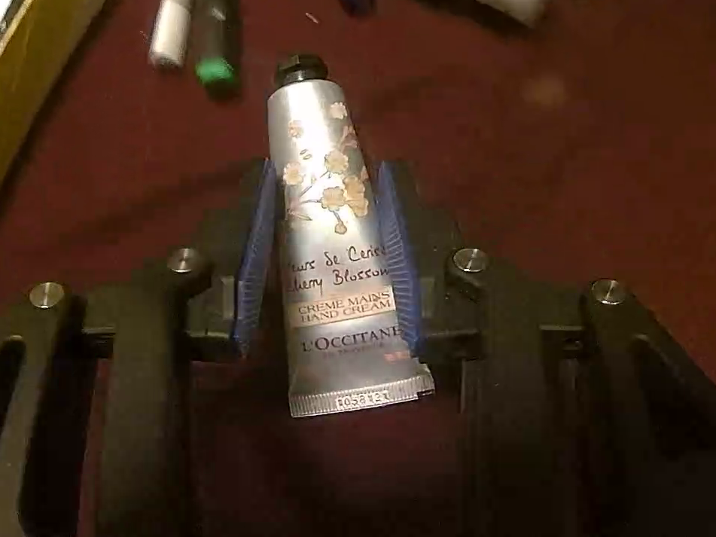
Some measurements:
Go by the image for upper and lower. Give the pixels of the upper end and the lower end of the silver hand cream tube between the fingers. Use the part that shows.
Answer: (299, 54) and (360, 412)
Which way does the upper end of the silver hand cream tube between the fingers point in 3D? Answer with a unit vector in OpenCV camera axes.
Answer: x=-0.18, y=-0.94, z=0.28
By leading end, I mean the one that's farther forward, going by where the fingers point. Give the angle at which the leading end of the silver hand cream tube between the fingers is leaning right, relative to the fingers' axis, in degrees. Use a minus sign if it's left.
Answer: -10
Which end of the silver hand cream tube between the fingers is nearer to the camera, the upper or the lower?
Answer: lower
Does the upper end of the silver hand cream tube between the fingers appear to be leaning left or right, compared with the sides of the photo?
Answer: left
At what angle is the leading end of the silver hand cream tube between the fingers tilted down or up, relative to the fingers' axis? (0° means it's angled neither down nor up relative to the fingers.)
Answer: 31° up
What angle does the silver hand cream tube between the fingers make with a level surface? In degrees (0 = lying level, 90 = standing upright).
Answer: 5°
